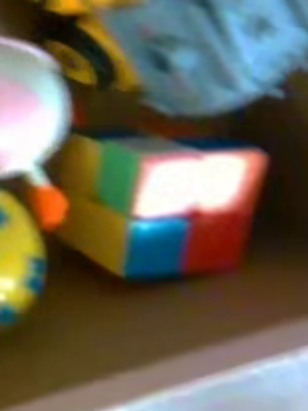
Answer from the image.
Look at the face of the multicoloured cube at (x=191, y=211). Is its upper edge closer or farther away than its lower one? Closer.
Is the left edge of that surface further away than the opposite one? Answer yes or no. No.
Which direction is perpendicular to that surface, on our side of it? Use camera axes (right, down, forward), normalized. (0.56, 0.34, -0.75)
